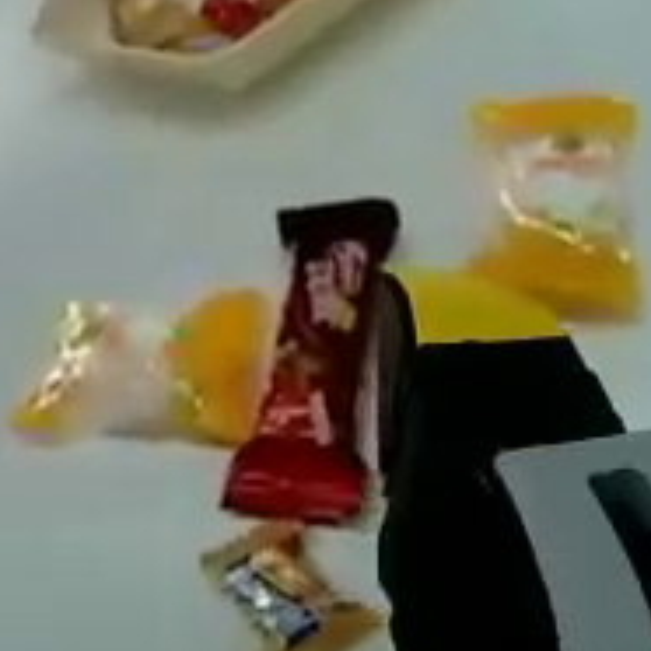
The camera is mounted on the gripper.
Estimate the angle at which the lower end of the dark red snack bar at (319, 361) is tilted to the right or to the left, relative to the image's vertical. To the left by 10°
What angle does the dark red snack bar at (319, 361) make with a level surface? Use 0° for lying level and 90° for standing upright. 3°
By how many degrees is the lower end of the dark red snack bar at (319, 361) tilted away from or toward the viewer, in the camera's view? Toward the viewer by 21°
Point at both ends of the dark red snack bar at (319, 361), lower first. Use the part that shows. (287, 520) and (342, 200)
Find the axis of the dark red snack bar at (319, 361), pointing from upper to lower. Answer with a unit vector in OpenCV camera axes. x=-0.11, y=0.92, z=-0.38
